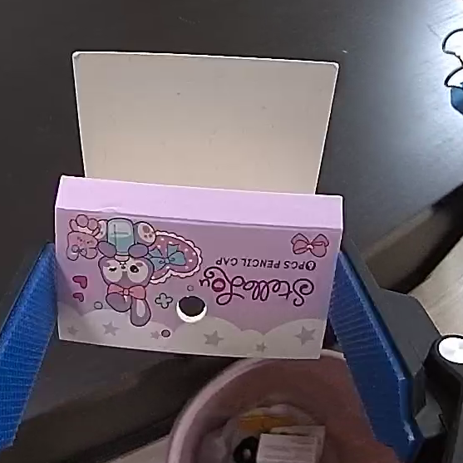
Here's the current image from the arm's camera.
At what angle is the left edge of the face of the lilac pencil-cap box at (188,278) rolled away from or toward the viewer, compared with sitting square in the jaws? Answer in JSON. {"direction": "away", "degrees": 3}
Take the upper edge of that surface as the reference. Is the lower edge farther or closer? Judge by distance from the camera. farther
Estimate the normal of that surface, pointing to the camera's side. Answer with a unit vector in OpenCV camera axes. (0.04, 0.36, -0.93)
